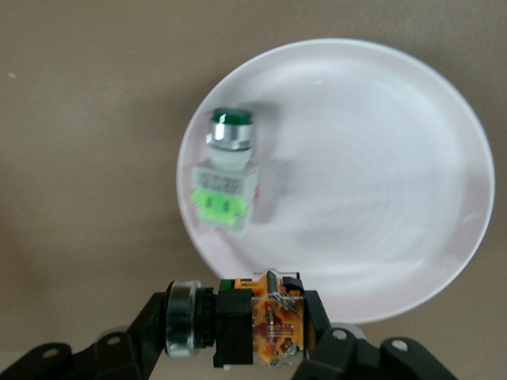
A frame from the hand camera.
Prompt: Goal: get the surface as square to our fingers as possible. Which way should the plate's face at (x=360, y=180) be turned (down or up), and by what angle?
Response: Turn it 17 deg up.

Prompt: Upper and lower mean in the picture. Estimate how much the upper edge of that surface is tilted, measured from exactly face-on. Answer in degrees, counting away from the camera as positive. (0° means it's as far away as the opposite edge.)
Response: -21

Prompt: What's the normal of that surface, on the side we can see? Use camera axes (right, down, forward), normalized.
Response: [-0.28, 0.38, -0.88]

